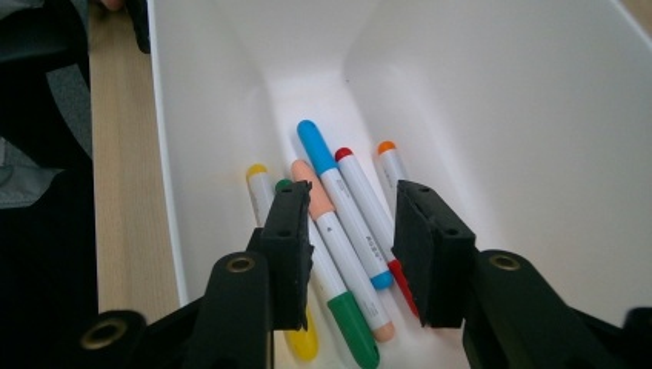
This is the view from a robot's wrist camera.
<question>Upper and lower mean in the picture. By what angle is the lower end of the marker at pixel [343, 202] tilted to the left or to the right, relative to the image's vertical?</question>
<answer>26° to the right</answer>
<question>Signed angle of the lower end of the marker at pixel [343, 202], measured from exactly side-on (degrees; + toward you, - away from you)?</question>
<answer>17</answer>
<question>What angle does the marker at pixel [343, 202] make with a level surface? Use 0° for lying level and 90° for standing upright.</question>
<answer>1°</answer>
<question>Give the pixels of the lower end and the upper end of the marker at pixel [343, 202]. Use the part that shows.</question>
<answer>[385, 287] and [302, 121]</answer>
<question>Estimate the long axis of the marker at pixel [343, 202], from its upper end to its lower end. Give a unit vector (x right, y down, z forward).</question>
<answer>[0.41, 0.84, -0.34]</answer>
